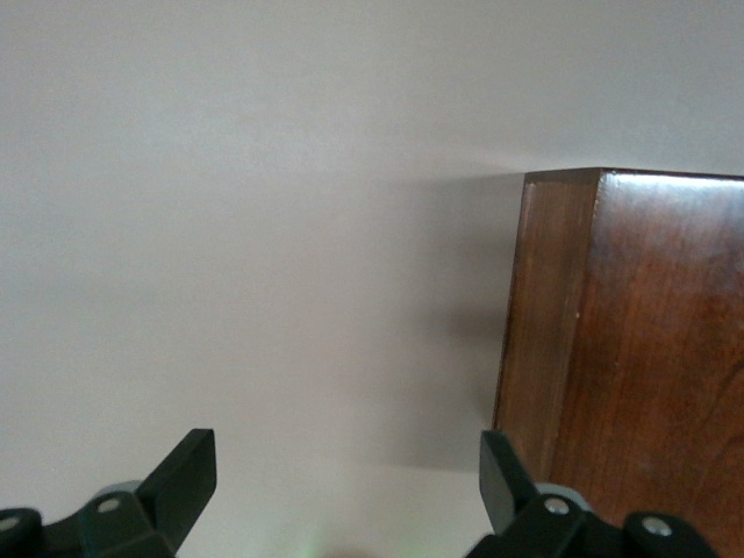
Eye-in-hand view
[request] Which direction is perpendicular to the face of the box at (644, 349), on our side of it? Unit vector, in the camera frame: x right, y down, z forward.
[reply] (-0.06, 0.20, -0.98)
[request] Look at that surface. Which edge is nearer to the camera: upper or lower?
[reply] Upper.
